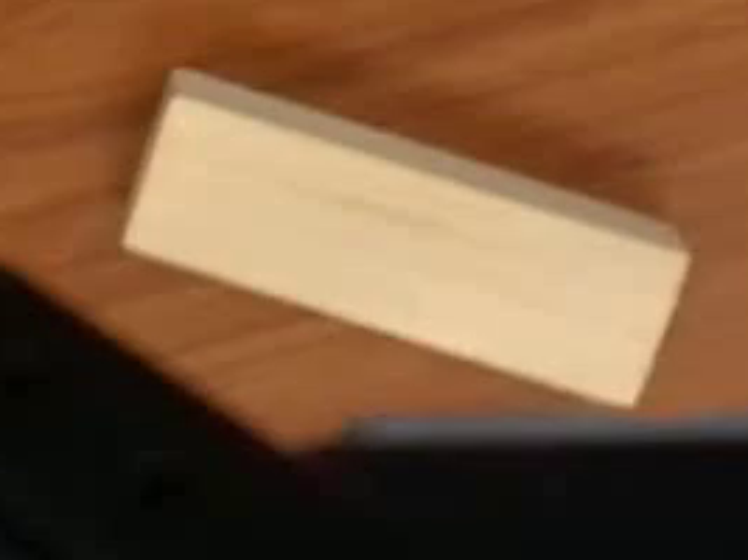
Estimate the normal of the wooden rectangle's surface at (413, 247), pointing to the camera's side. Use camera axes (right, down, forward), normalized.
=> (0.04, 0.41, -0.91)
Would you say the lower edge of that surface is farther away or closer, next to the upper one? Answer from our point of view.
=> farther away
